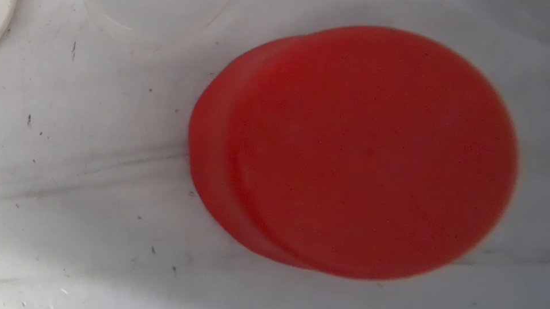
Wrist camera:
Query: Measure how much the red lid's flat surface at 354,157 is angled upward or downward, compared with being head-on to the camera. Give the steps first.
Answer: Normal (right, down, forward): [0.33, 0.03, -0.94]
Result: Downward by 2 degrees
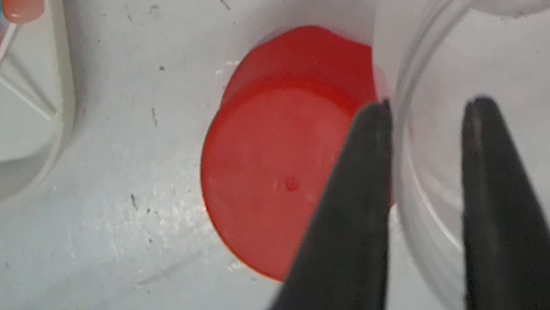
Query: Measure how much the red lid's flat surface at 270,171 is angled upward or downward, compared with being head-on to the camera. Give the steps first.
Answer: Normal (right, down, forward): [-0.30, 0.49, -0.82]
Result: Downward by 32 degrees
